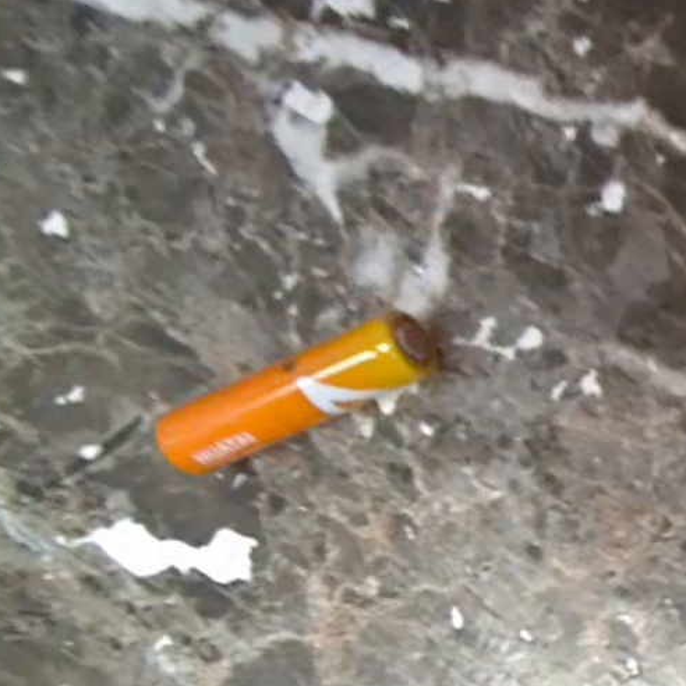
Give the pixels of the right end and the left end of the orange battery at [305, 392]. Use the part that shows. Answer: [431, 336] and [164, 454]
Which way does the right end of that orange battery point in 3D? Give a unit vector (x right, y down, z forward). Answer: [0.73, -0.39, -0.55]
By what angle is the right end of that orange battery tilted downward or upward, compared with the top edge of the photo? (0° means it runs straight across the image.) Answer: 24° upward
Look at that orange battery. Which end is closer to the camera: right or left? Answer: The right end
